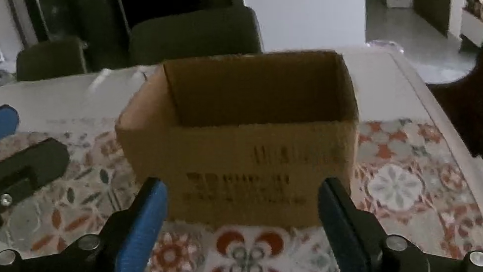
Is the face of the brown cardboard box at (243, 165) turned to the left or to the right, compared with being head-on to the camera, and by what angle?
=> to the left by 13 degrees
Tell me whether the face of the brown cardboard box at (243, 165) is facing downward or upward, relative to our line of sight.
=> downward
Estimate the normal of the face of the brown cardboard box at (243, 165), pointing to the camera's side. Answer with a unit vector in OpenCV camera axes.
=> (-0.16, 0.65, -0.75)
